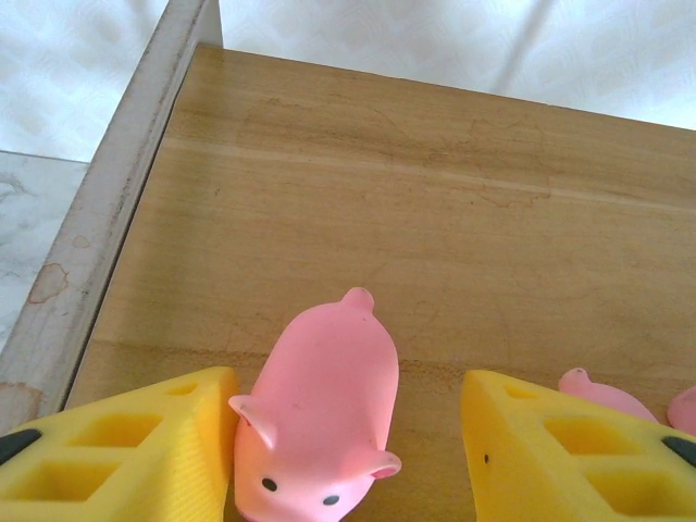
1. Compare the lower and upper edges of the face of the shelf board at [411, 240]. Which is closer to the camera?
Lower
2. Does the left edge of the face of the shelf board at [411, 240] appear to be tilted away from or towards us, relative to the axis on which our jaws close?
Towards
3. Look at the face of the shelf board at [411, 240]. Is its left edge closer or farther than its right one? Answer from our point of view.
Closer
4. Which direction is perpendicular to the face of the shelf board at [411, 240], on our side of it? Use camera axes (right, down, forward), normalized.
x=0.17, y=-0.52, z=-0.84
